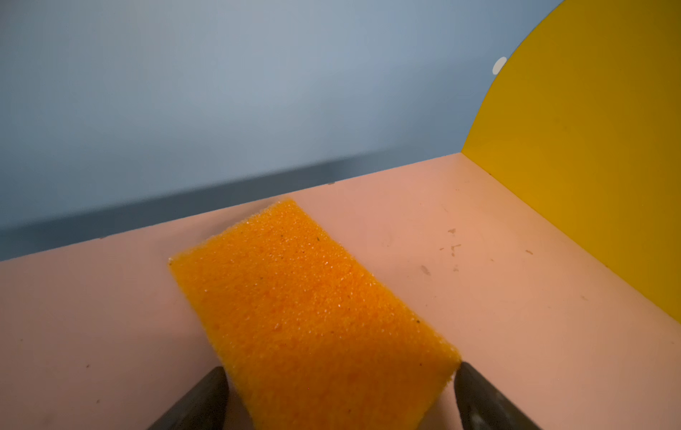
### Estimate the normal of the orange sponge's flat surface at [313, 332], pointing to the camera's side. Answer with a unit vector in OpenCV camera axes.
(0.05, -0.73, -0.68)

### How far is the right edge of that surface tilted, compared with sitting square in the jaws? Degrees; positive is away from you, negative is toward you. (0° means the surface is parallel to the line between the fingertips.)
2

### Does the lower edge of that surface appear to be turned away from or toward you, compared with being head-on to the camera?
toward

